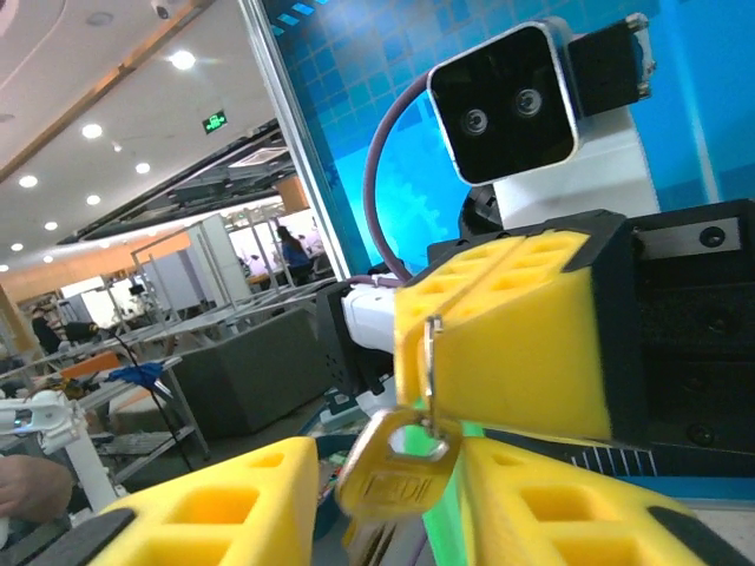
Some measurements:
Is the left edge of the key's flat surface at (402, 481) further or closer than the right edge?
closer

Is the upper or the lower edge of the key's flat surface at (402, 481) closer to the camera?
upper

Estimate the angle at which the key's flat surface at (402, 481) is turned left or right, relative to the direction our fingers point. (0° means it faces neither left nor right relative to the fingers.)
right by 15°

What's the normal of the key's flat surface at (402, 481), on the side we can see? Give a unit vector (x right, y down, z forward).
(0.24, 0.25, -0.94)

